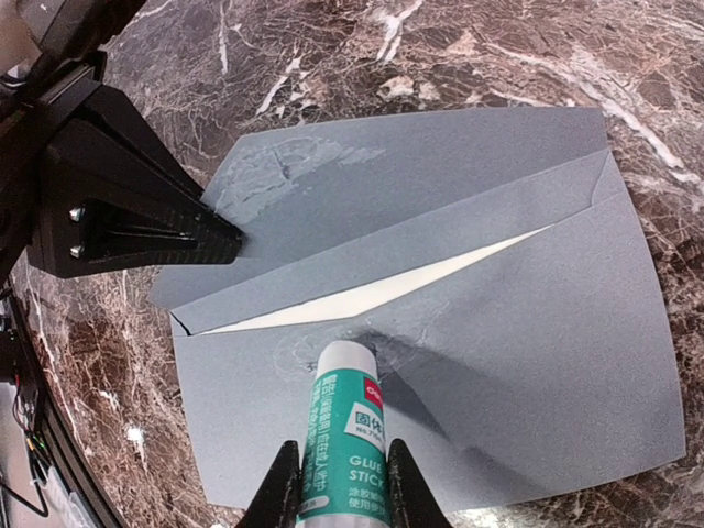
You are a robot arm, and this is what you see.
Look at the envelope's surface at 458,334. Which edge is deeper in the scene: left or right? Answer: The left edge.
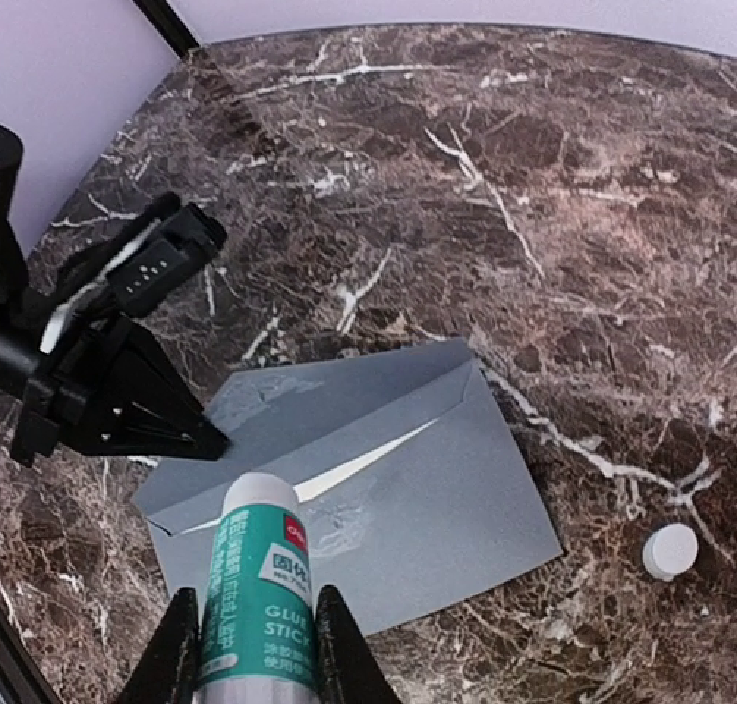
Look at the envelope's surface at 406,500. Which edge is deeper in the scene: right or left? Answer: The left edge.
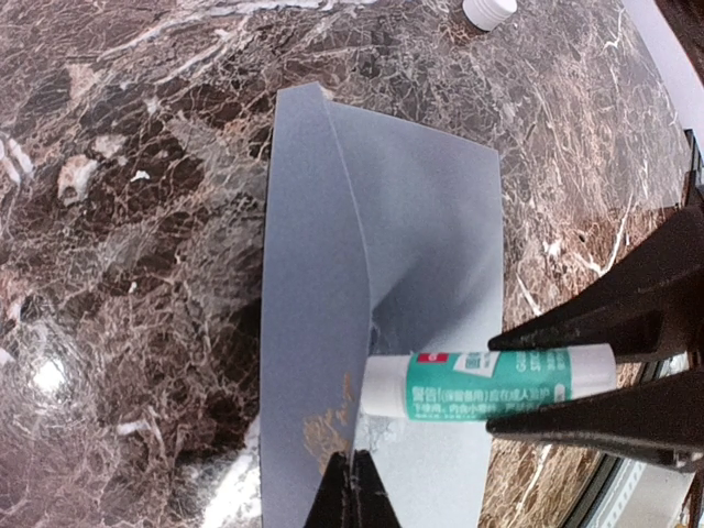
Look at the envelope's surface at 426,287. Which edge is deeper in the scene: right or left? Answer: The right edge.
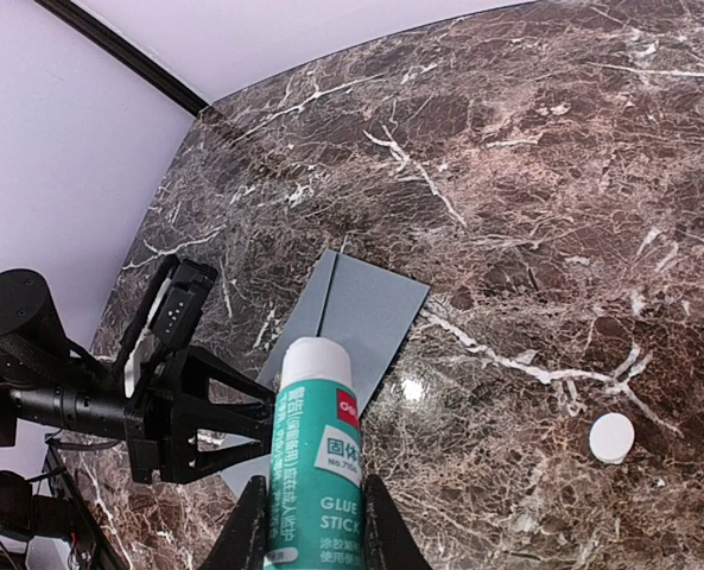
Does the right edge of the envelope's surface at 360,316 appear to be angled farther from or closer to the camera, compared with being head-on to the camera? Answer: Closer to the camera.
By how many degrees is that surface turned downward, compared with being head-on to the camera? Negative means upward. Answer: -23
